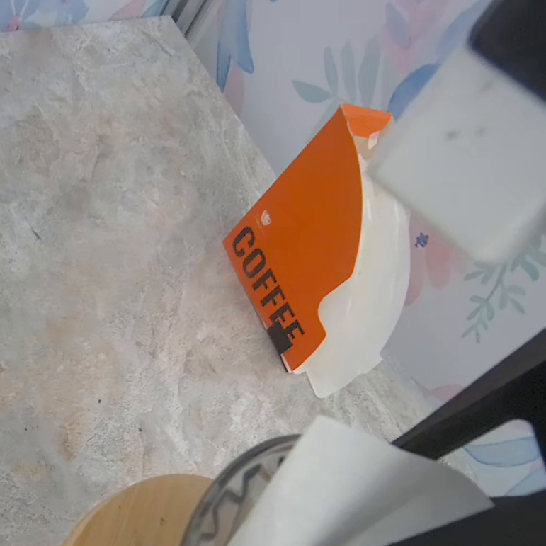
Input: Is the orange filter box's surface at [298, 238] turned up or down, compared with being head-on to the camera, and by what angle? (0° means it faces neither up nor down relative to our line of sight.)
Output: Down by 6°
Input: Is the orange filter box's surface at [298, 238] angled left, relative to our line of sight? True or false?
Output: True
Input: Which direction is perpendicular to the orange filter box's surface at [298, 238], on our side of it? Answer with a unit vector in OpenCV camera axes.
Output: (-0.63, 0.12, -0.76)
